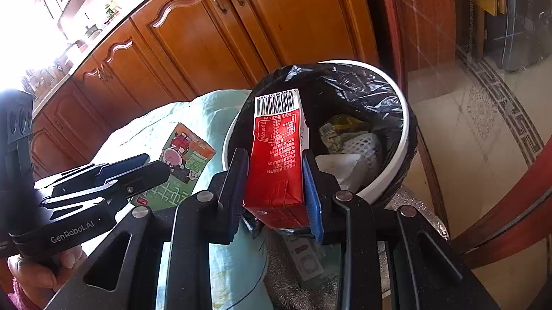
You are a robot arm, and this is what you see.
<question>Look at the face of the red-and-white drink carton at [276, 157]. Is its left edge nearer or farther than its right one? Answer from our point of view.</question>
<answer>farther</answer>
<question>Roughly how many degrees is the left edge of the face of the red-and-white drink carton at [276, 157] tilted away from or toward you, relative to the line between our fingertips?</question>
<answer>away by 16 degrees</answer>
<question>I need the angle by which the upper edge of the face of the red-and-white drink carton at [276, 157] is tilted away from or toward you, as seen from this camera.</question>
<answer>away by 32 degrees</answer>
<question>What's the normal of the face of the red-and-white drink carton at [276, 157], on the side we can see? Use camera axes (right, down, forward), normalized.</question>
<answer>(-0.26, -0.52, -0.81)</answer>
